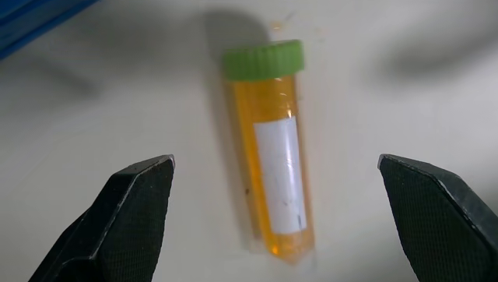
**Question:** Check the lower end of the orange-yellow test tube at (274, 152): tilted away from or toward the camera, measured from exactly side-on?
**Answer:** away

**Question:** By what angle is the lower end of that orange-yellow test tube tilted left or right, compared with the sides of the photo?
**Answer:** 9 deg right

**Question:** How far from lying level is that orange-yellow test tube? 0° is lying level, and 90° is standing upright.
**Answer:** 1 deg

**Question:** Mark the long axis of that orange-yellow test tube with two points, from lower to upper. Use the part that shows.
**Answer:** (291, 263) and (258, 45)

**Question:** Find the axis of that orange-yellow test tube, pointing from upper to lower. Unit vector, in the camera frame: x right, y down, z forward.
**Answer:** (0.17, 0.94, 0.29)

